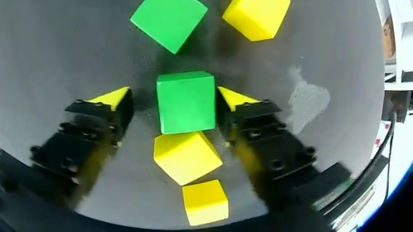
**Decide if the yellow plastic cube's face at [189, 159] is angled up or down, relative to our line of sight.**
down

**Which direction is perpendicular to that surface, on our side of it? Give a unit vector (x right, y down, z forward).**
(0.20, 0.35, -0.91)

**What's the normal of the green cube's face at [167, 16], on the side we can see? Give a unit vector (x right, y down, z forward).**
(0.20, 0.38, -0.90)

